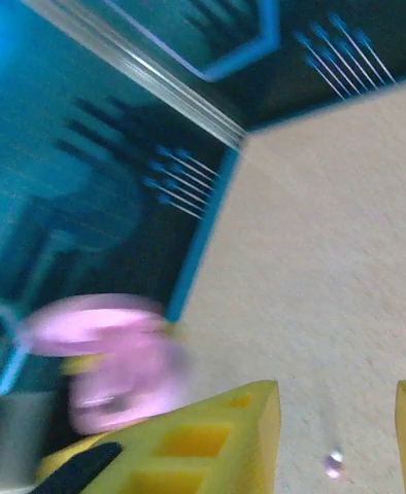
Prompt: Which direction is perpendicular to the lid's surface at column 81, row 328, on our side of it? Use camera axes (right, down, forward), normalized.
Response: (-0.03, 0.71, -0.71)

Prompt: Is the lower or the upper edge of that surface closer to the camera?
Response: Upper.

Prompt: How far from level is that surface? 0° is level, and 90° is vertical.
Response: 86°.

